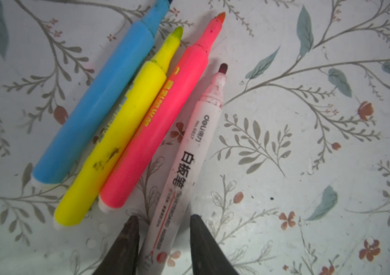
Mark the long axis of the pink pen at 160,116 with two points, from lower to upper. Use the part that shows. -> 103,211 and 223,11
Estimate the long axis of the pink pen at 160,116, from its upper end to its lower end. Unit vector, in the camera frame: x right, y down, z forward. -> [-0.53, 0.84, -0.09]
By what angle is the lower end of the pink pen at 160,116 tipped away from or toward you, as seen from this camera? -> Toward by 6 degrees
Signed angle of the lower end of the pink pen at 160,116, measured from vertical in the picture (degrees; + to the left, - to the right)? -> 31
